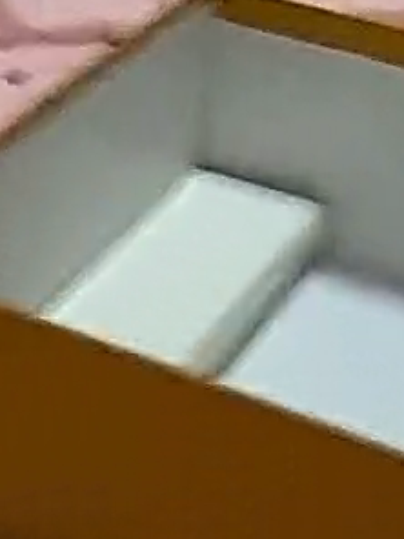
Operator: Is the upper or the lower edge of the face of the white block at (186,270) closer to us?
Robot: the lower edge
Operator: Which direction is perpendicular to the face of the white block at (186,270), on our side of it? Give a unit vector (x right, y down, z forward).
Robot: x=-0.03, y=-0.80, z=-0.60
